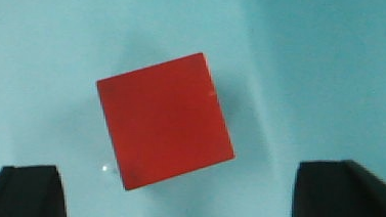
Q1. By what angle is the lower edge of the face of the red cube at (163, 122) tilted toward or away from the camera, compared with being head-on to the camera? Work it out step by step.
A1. Normal (right, down, forward): (0.13, -0.10, -0.99)
Result: Toward by 4 degrees

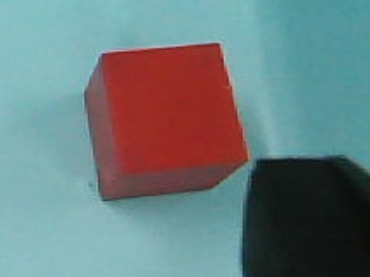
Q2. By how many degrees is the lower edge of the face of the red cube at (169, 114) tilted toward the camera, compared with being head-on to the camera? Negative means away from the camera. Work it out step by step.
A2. Normal (right, down, forward): (0.24, -0.28, -0.93)
Result: 18

